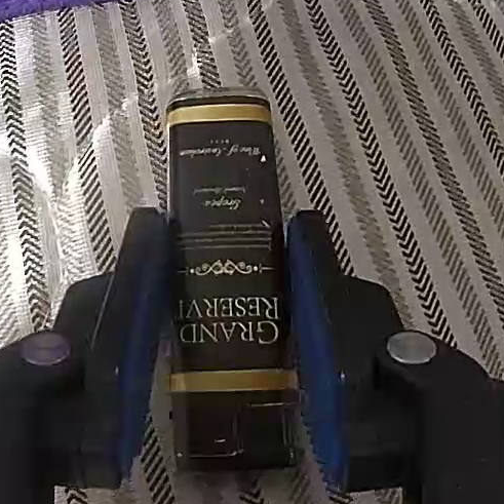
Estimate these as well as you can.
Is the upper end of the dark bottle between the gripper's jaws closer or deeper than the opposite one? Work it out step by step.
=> Ends: upper (x=223, y=89); lower (x=239, y=470)
Axis, lower to upper (right, down, forward): [-0.05, -0.98, 0.21]
Result: Deeper.
